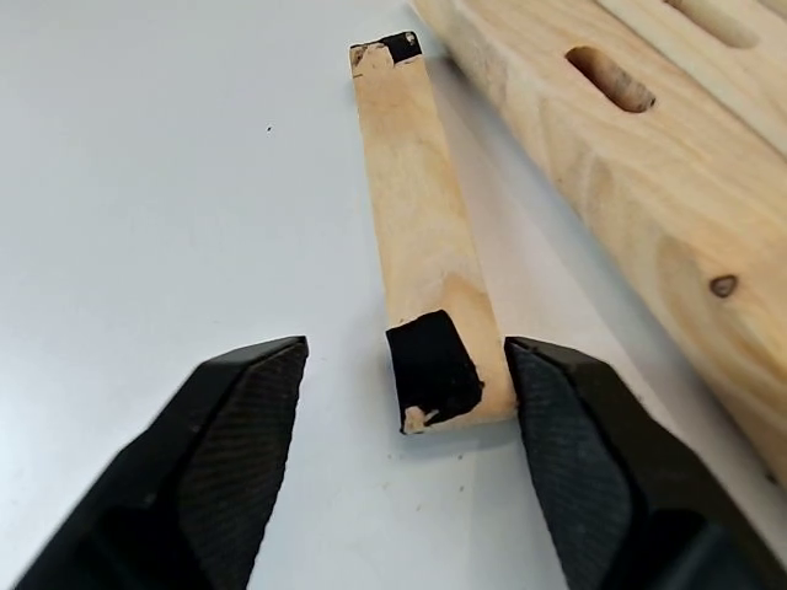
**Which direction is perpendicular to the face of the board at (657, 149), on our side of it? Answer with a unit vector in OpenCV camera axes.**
x=-0.18, y=-0.49, z=-0.85

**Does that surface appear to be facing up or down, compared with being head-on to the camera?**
Up

